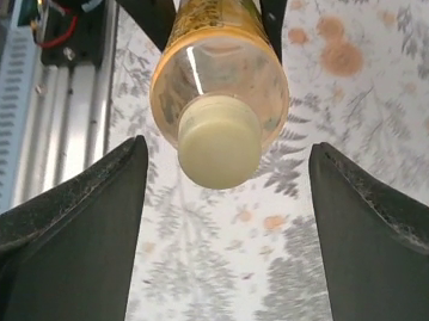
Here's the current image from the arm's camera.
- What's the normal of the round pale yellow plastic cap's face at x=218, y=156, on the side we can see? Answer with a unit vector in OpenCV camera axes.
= (0.05, 0.51, -0.86)
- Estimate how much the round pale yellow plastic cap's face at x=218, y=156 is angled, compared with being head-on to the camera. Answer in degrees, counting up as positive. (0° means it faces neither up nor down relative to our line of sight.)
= -30
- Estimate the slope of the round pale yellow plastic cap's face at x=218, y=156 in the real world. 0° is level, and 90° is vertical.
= 50°
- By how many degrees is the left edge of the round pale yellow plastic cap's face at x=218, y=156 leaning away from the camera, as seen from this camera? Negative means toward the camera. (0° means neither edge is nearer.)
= -4
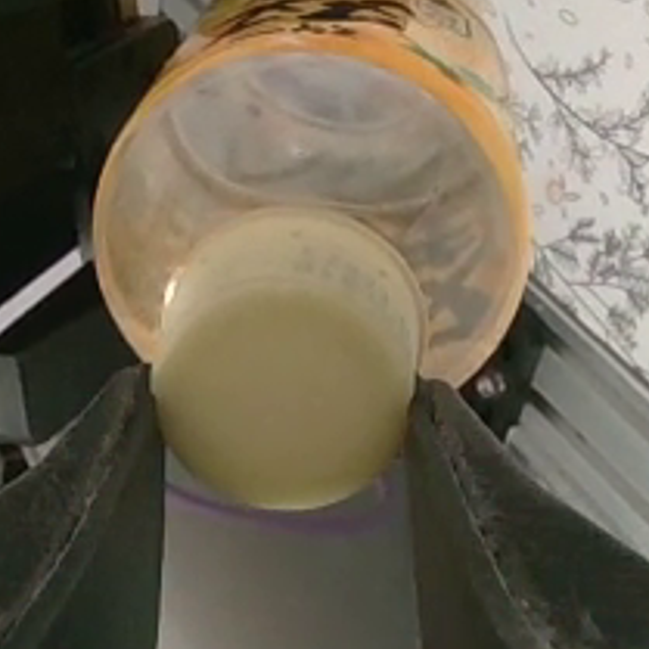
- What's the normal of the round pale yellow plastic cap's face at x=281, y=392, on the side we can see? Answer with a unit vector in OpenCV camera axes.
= (0.04, 0.23, -0.97)
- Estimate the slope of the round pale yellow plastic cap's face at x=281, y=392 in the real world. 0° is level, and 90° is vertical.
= 62°
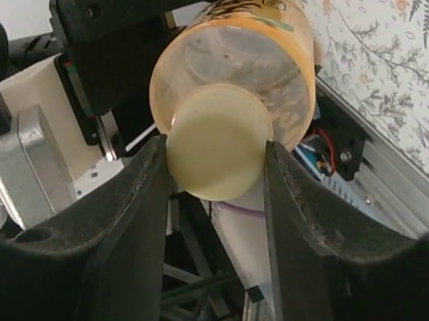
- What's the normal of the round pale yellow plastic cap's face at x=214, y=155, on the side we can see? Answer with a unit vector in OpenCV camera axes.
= (-0.08, 0.45, -0.89)
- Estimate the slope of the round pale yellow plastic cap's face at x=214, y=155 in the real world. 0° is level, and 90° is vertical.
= 65°
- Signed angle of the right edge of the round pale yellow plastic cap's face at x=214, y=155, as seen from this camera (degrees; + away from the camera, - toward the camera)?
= -5
